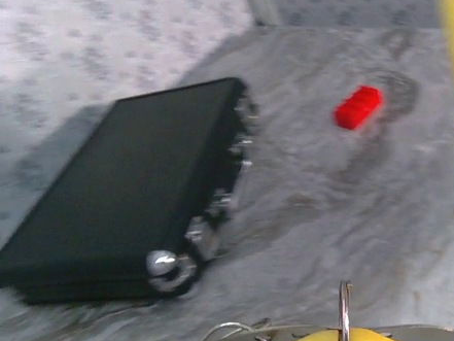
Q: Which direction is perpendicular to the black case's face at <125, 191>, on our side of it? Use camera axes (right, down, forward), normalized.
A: [-0.39, -0.72, -0.58]
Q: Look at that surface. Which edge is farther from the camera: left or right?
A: the left edge
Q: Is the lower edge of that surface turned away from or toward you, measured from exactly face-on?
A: toward me
